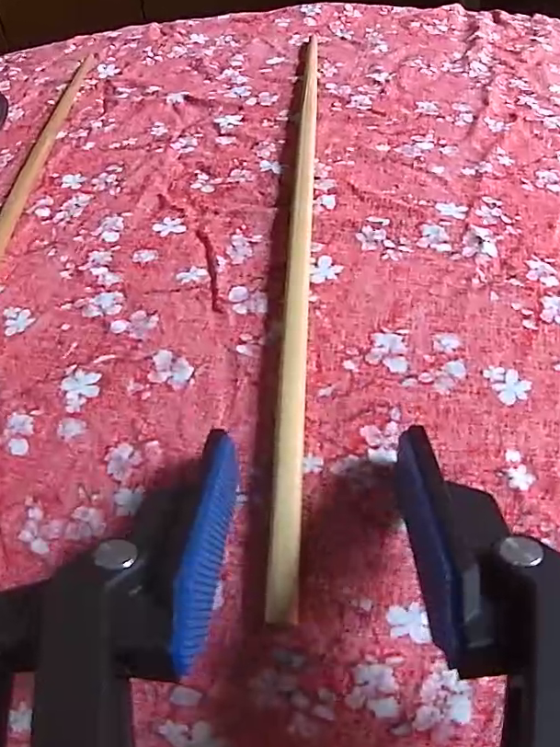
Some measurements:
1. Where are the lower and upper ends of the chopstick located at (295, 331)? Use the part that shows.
(281, 624) and (313, 38)
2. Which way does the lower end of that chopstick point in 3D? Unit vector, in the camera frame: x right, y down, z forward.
x=-0.06, y=0.84, z=-0.54
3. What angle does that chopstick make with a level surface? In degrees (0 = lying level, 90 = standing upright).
0 degrees
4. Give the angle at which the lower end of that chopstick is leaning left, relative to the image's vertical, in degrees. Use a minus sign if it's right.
3
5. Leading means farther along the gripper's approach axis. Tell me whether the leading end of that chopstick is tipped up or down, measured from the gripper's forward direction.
up
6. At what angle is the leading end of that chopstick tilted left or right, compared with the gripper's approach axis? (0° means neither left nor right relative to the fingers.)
1 degree right
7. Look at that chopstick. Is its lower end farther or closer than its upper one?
closer
